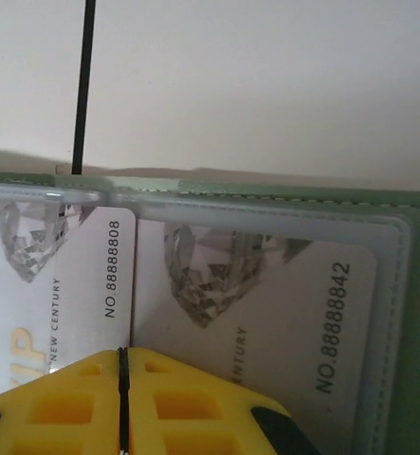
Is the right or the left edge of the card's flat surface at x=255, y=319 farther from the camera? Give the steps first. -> Normal (right, down, forward): (-0.37, 0.01, -0.93)
Result: The left edge
